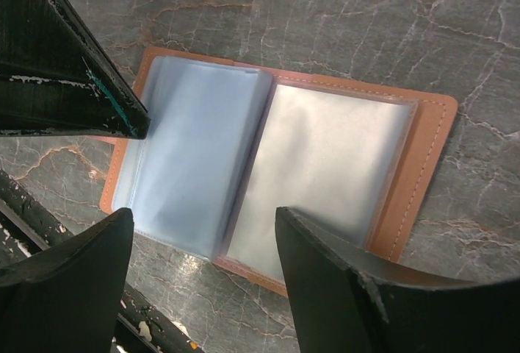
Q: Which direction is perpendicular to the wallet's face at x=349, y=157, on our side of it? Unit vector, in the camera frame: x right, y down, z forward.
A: x=-0.19, y=-0.02, z=-0.98
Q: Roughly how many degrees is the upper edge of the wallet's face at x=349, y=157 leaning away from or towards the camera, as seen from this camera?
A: away from the camera by 4 degrees
